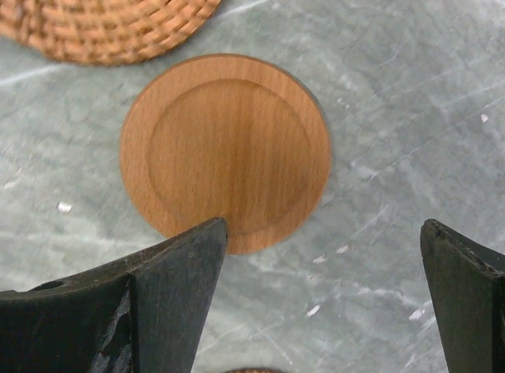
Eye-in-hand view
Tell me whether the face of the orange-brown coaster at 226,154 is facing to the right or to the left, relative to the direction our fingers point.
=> right
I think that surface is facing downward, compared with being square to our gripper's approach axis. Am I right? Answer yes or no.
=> no
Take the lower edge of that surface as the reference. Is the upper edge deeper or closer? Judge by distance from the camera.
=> closer
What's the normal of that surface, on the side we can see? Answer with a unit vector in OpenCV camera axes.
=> x=0.12, y=0.25, z=-0.96
